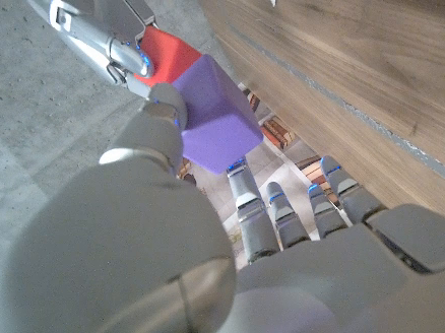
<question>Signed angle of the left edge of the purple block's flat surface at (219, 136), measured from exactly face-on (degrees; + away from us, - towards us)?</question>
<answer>-9</answer>
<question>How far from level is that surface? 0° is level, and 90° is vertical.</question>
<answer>72°</answer>
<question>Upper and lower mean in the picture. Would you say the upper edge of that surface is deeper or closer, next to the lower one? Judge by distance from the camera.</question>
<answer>closer</answer>
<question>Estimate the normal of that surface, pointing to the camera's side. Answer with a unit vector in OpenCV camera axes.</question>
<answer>(0.14, 0.75, -0.65)</answer>
